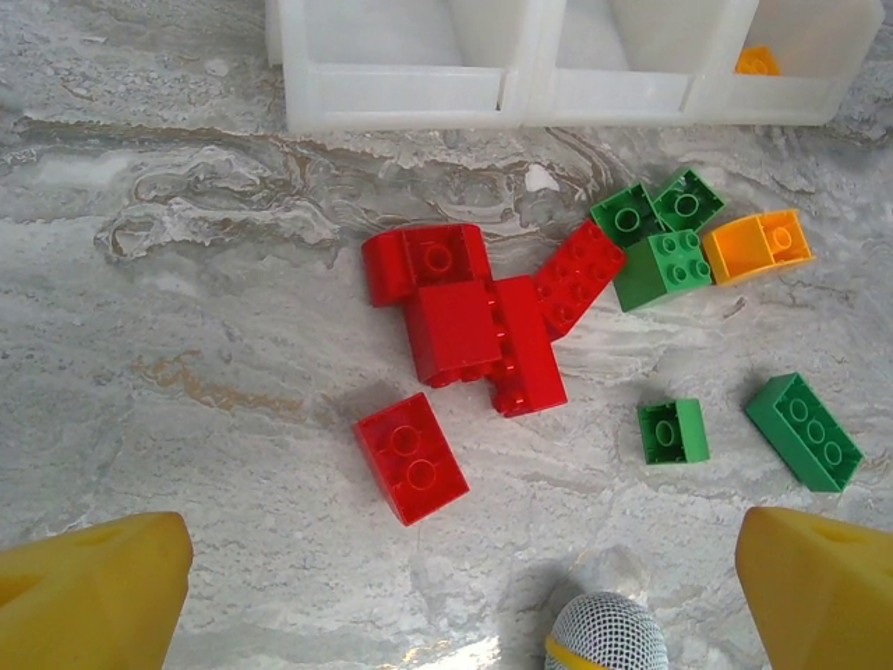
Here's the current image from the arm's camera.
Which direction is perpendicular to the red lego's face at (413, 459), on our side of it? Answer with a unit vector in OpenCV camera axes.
(0.12, -0.20, -0.97)
